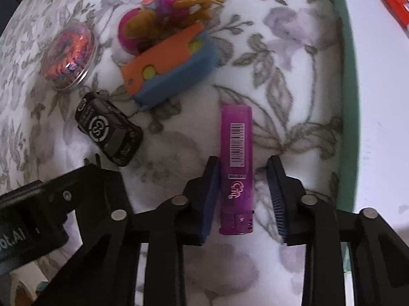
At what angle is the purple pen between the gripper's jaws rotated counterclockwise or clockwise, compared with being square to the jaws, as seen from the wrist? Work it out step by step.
Ends: upper (236, 105); lower (238, 235)
Axis, lower to upper (right, down, forward): (0.01, -1.00, 0.02)
Fingers: (0.17, -0.46, 0.87)
Result: 1 deg CCW
